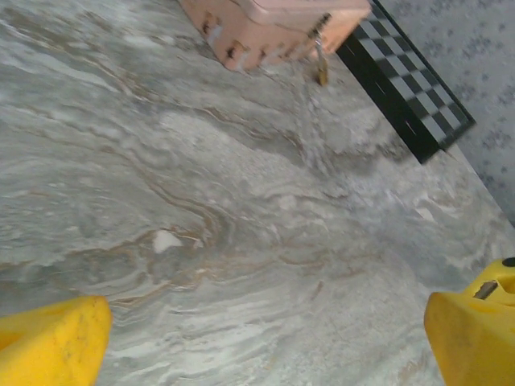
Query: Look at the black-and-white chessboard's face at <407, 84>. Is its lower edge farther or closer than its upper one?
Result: Closer.
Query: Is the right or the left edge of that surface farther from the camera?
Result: Right.
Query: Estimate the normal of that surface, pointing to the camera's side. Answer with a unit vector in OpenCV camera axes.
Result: [0.45, -0.43, -0.78]
